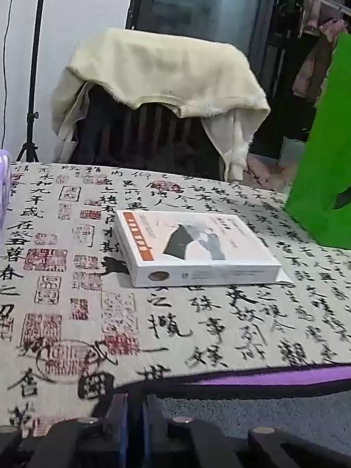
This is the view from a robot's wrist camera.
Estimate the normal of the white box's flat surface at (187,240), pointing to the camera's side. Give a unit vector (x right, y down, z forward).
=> [0.18, -0.87, -0.47]
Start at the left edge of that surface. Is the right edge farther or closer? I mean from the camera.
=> farther
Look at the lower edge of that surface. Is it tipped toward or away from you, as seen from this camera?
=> toward me
